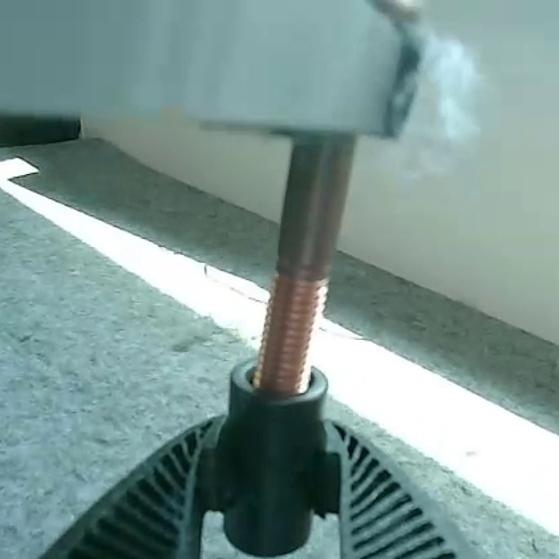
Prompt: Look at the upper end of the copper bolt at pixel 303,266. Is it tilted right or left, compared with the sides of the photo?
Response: right

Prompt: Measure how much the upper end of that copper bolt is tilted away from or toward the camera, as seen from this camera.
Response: 23 degrees toward the camera

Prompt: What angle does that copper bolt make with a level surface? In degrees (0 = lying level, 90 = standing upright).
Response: 86 degrees

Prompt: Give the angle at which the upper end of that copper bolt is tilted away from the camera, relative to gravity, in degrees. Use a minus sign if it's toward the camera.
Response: 3

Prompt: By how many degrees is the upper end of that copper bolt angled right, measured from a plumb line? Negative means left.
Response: 2

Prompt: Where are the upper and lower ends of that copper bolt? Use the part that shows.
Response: 330,133 and 277,394

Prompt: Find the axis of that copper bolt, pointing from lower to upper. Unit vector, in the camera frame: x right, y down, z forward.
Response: [0.17, -0.90, -0.39]

